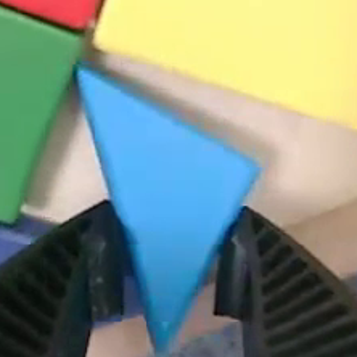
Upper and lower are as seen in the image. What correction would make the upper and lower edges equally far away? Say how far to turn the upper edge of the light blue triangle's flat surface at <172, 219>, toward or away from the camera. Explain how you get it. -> Normal (right, down, forward): (-0.01, 0.25, -0.97)
Result: turn it away from the camera by 18°
